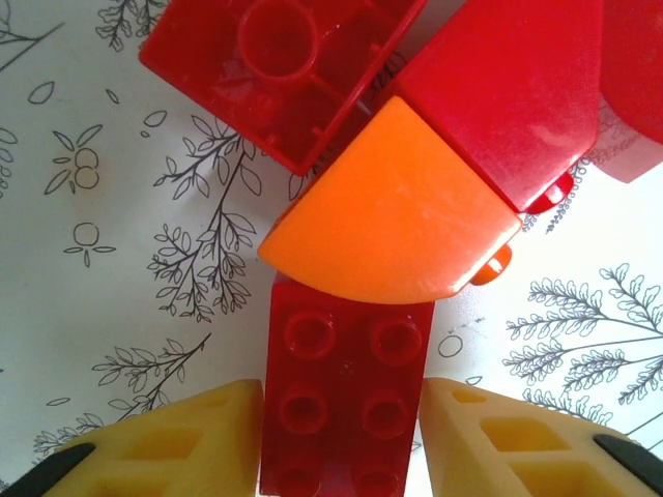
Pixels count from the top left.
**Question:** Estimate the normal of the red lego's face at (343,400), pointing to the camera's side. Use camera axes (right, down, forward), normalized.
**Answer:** x=0.01, y=0.26, z=-0.97

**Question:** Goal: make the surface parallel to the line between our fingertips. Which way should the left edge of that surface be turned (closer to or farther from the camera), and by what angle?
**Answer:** Turn it 1° farther from the camera

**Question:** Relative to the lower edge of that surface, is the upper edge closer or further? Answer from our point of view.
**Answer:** Closer

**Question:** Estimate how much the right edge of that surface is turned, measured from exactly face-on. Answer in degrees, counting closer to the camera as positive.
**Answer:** -2

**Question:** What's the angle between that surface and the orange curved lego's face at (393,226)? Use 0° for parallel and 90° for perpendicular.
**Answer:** 2°

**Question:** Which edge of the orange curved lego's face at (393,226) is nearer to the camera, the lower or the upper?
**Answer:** Upper

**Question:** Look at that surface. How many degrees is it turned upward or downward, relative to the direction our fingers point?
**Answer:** 13° up

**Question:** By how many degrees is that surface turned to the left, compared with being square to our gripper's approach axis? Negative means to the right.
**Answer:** -2

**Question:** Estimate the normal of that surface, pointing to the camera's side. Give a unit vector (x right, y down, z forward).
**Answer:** x=0.03, y=0.22, z=-0.97

